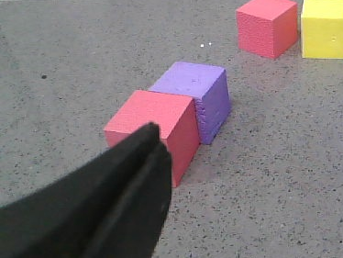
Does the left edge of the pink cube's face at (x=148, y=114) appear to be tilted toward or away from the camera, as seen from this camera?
Away
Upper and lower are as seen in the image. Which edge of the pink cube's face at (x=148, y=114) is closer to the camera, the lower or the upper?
Lower
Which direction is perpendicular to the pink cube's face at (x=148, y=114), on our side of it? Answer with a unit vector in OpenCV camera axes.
(-0.16, -0.75, -0.64)
